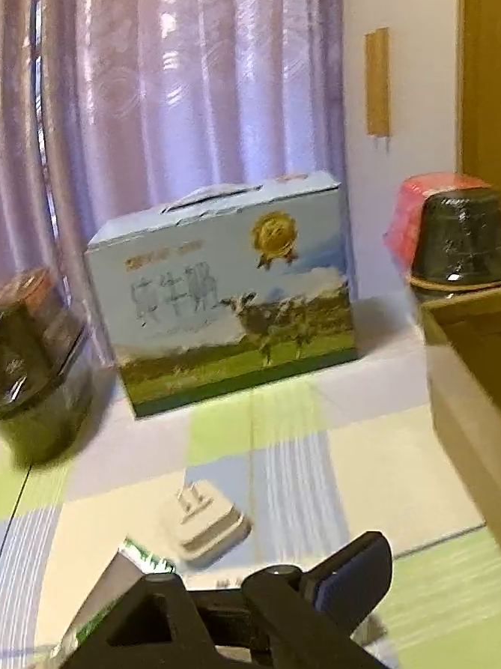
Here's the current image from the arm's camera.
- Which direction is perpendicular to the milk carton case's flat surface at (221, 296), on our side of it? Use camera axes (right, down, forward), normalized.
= [0.04, 0.40, -0.92]
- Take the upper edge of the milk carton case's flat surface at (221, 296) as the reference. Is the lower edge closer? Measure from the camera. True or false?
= False.
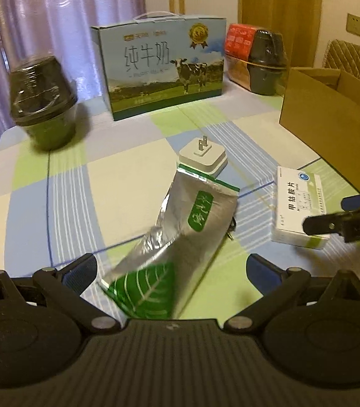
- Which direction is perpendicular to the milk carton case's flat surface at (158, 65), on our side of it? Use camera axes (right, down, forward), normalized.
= [0.45, 0.67, -0.59]
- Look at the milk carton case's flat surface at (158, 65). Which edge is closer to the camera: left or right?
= Left.
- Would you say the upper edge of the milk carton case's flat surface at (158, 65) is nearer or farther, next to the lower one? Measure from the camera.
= Nearer.
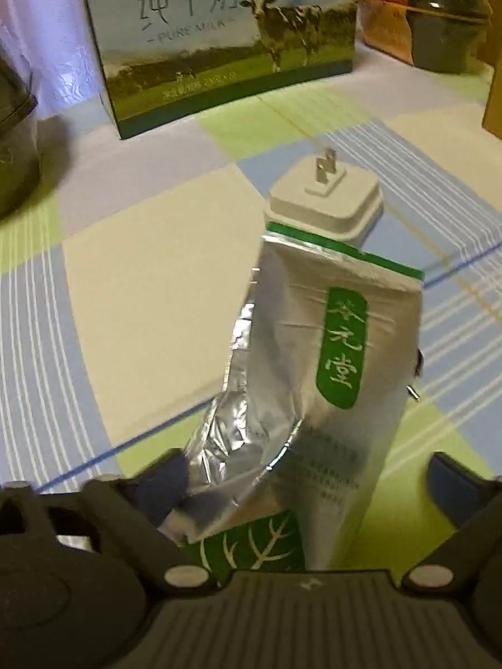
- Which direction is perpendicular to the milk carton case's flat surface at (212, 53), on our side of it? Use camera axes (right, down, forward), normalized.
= [0.48, 0.69, -0.54]
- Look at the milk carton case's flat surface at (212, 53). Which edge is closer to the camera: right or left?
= Left.
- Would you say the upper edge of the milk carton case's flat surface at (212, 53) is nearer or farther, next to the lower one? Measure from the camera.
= Nearer.
